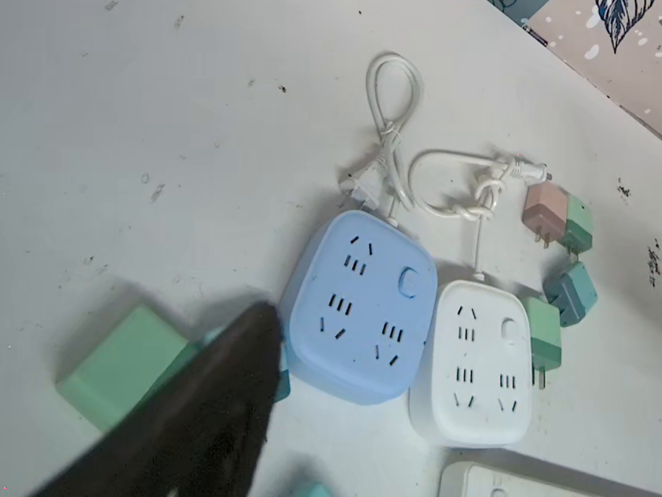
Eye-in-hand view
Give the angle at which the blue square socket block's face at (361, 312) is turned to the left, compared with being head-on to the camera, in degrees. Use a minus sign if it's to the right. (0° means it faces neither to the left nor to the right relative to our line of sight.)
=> -30
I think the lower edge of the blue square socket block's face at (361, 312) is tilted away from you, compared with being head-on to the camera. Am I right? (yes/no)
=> no
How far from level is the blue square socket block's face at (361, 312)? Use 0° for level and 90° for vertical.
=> 0°
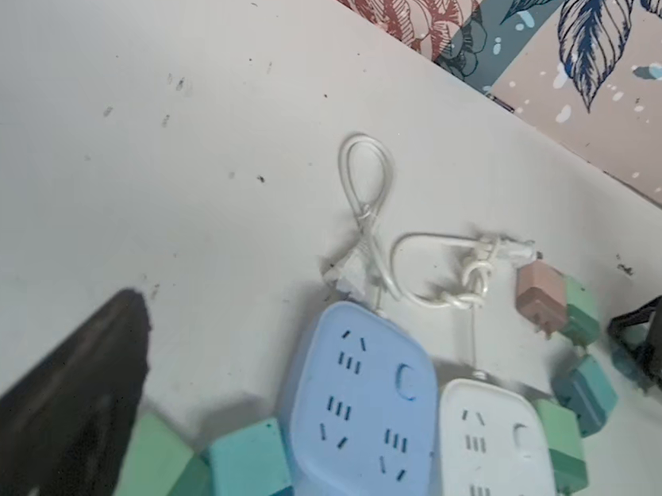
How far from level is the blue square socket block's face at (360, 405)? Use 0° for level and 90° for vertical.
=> 1°
